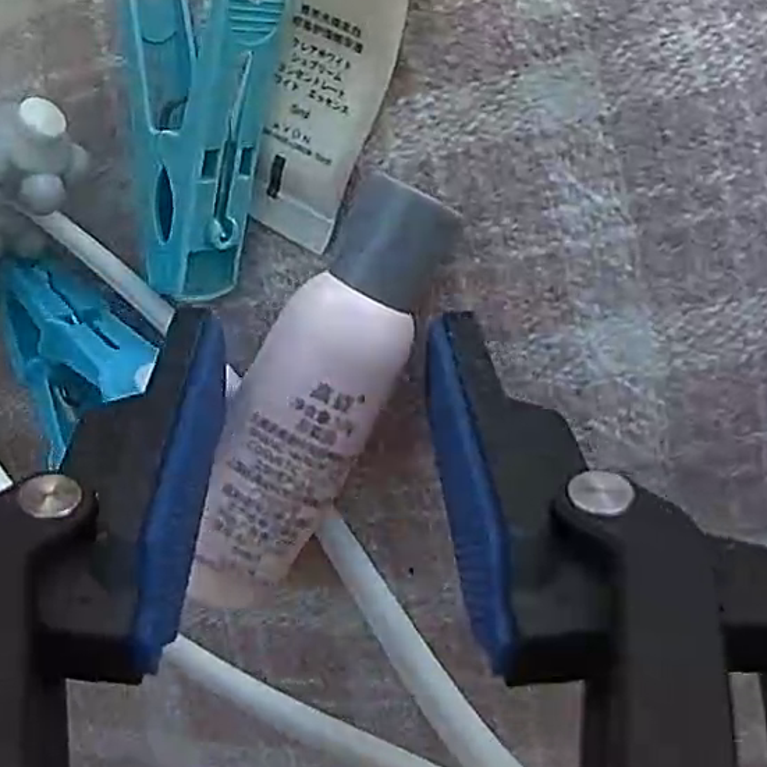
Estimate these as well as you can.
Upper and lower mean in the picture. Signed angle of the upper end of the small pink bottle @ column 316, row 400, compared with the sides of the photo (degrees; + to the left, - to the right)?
-26

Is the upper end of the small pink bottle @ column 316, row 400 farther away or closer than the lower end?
Closer

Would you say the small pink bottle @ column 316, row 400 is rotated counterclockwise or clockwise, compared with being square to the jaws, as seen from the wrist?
CW

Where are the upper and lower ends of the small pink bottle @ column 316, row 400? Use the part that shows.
column 414, row 187 and column 213, row 608

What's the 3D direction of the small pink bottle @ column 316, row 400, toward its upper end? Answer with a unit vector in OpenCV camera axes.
(0.42, -0.90, -0.15)

